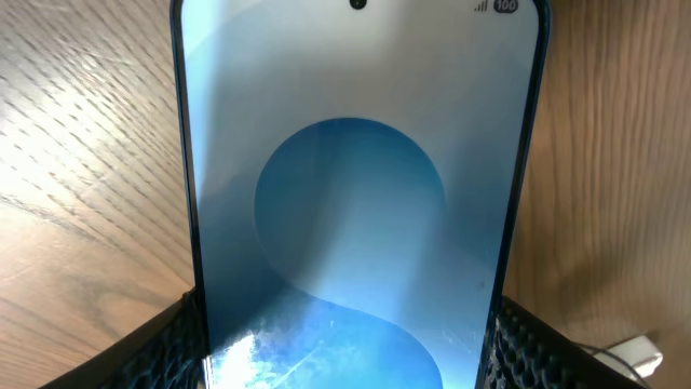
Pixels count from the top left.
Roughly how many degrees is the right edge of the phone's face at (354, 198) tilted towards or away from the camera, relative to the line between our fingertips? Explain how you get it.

Normal (right, down, forward): x=-0.02, y=0.28, z=-0.96
Line between the fingertips: x=1.00, y=0.01, z=-0.01
Result: towards by 1°

